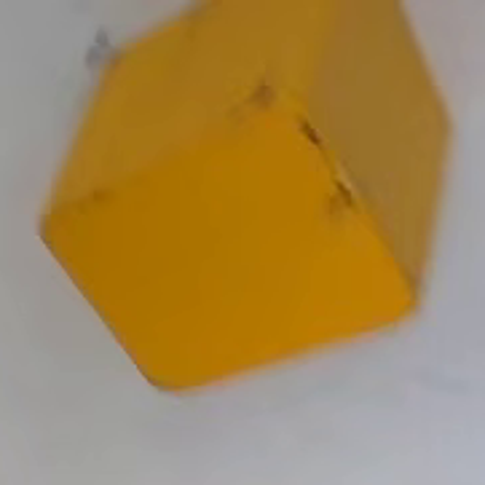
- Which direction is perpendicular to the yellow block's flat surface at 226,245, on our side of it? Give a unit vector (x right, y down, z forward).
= x=-0.16, y=0.61, z=-0.77
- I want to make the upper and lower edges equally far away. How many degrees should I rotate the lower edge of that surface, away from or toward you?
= Turn it toward me by 39 degrees.
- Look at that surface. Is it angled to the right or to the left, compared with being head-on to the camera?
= Left.
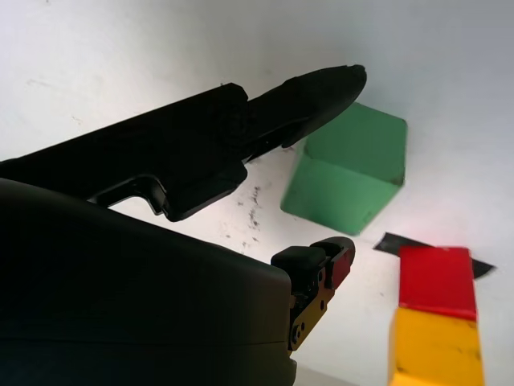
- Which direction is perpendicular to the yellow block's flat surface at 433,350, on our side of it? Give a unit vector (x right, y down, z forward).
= x=-0.22, y=-0.66, z=-0.72
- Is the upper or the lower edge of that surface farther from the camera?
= Upper.
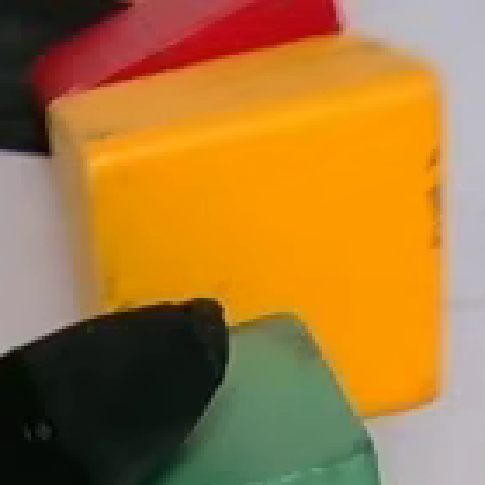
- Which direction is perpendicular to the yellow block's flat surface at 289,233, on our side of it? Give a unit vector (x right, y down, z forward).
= x=0.20, y=0.23, z=-0.95
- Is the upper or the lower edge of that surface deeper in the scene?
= Lower.
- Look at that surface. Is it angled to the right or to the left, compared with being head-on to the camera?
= Right.
